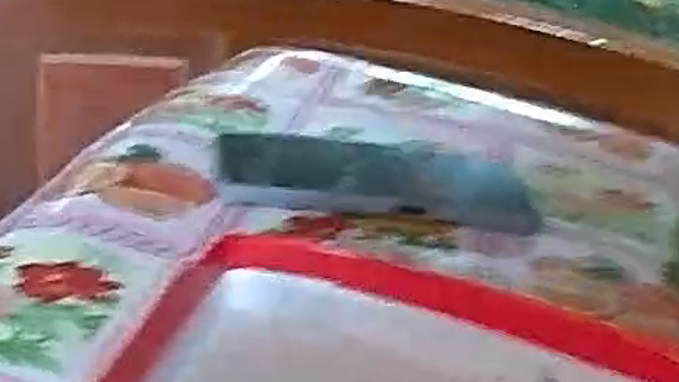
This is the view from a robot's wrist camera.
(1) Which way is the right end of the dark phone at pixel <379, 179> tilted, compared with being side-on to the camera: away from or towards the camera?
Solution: Away
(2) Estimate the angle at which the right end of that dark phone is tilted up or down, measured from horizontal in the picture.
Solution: 7 deg down
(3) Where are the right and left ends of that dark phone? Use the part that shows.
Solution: <545, 206> and <211, 164>
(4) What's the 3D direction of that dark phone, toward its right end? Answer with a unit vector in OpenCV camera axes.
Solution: (0.98, 0.12, 0.17)
